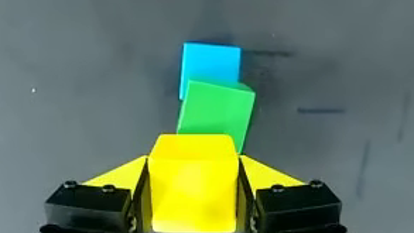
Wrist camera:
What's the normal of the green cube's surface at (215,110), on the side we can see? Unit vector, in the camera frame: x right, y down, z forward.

x=0.02, y=0.28, z=-0.96

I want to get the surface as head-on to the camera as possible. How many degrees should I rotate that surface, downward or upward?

turn it 15° upward

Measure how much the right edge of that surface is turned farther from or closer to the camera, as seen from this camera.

3° farther from the camera

